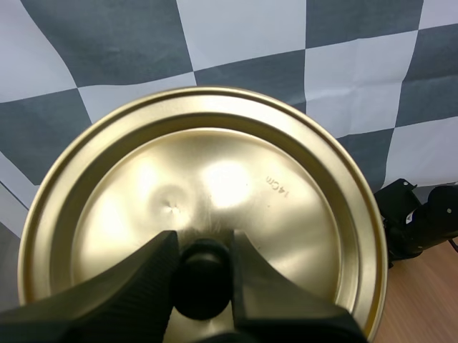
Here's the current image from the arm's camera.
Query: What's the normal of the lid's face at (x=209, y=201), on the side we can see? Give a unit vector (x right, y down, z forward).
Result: x=0.02, y=-0.11, z=-0.99
